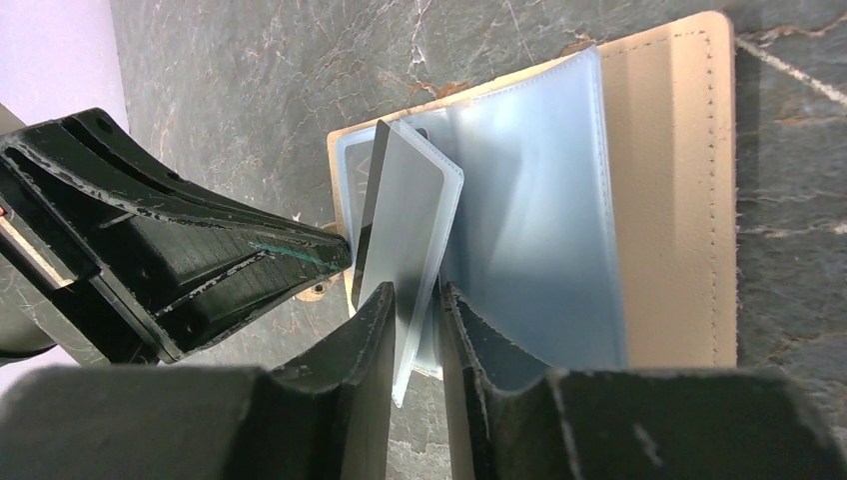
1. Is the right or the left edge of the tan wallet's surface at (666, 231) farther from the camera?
Left
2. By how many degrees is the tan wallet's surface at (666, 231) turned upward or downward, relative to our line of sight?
8 degrees down
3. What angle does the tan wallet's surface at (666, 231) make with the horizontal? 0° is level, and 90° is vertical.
1 degree
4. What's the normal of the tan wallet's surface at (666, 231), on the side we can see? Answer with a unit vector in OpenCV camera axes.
(-0.74, 0.15, -0.66)
